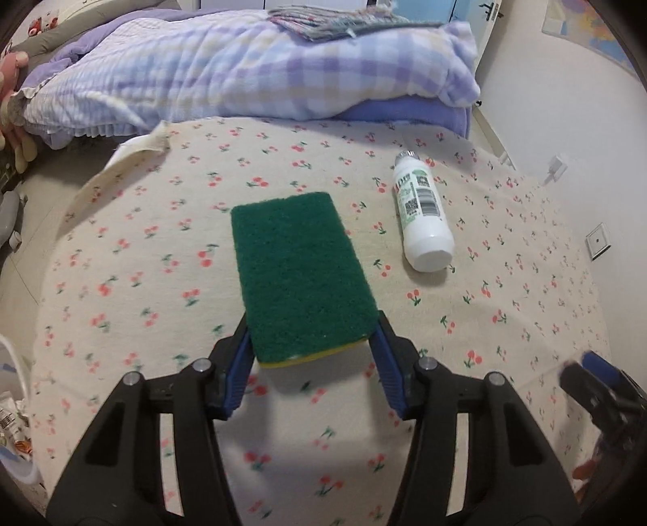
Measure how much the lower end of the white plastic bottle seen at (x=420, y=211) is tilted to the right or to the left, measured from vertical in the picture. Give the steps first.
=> Ends: lower (x=431, y=273); upper (x=404, y=150)
Result: to the right by 12°
